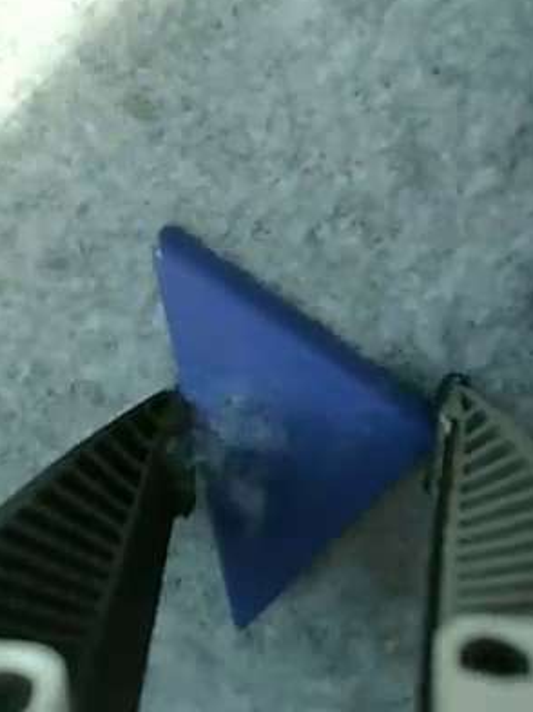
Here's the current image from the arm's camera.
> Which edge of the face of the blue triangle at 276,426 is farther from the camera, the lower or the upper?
The lower edge
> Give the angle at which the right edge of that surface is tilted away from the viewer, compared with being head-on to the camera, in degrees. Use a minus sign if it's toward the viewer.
-5
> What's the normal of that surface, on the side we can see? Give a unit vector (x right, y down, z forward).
[-0.08, 0.49, -0.87]
